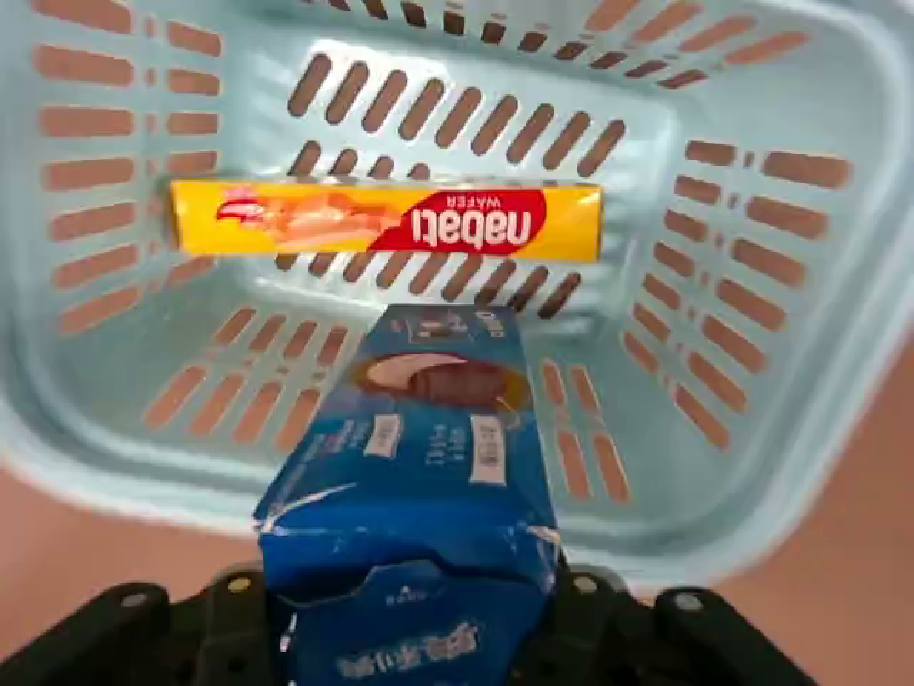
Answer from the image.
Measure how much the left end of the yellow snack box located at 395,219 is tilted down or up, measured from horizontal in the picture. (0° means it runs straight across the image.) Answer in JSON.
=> {"direction": "none", "degrees": 0}
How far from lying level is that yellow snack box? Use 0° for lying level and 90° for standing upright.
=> 0°
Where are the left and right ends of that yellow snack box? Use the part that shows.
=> 174,220 and 601,219
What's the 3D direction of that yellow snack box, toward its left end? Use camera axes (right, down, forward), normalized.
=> (-1.00, 0.00, 0.00)
